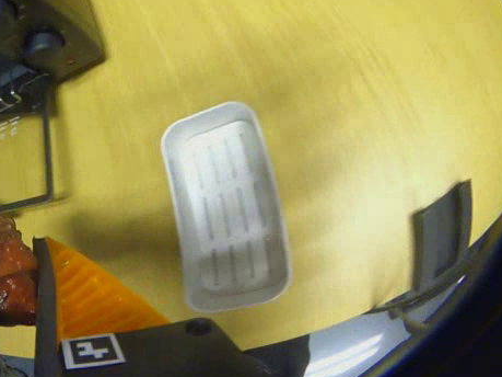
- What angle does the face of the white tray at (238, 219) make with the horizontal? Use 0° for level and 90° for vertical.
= 3 degrees.
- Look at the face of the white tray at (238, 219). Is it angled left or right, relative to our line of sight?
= Left.
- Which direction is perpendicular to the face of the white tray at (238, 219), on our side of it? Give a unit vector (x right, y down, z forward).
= [-0.12, 0.02, -0.99]
